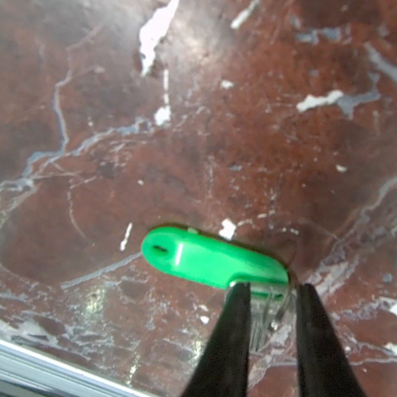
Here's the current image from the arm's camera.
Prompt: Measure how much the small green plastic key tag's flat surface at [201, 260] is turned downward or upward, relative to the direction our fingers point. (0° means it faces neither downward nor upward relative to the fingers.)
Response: 3 degrees up

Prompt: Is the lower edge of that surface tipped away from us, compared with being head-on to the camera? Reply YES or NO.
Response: YES

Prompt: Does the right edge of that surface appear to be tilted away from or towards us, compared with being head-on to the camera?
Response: towards

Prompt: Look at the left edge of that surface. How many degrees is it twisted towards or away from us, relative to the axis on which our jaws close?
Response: 8 degrees away

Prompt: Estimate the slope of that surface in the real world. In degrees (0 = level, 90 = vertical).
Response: 9 degrees

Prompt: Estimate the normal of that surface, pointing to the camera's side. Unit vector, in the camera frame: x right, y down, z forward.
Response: (-0.31, 0.60, -0.74)

